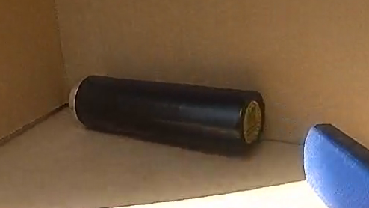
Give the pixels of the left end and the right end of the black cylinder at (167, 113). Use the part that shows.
(71, 95) and (263, 129)
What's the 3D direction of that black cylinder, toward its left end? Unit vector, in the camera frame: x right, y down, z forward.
[-0.88, -0.14, 0.45]
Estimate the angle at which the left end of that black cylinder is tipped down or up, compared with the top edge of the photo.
Up by 10 deg
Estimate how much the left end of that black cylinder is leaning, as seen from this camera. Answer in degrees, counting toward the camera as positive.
-29
